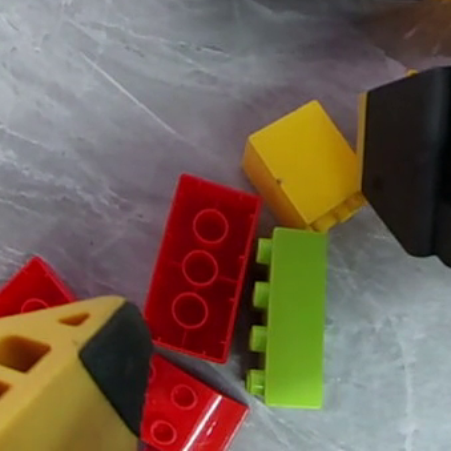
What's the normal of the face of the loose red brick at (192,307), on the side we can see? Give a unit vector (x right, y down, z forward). (0.06, -0.27, -0.96)
